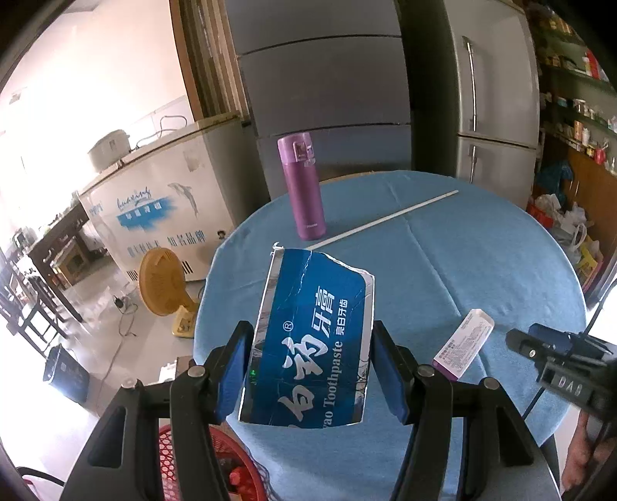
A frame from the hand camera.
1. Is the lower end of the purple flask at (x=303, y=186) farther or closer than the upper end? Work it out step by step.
Ends: lower (x=314, y=239); upper (x=291, y=134)
Axis, upper to lower (right, down, forward): [0.18, 0.76, 0.63]
Result: farther
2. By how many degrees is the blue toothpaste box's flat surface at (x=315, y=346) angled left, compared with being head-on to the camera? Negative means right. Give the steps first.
Normal (right, down, forward): [0.14, -0.44, -0.89]
Result: -9
